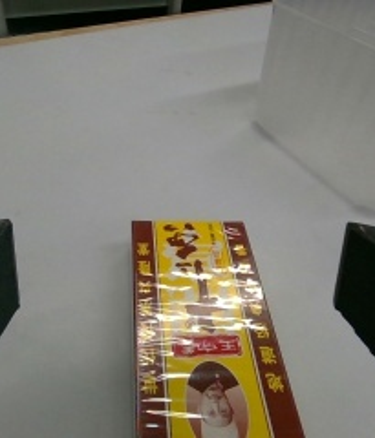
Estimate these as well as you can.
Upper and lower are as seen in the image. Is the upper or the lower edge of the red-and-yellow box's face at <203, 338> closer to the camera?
The lower edge

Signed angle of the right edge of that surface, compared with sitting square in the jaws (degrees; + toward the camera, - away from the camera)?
-1

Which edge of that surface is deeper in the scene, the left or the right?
The right edge

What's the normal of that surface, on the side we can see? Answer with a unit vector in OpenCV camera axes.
x=0.11, y=-0.73, z=-0.68

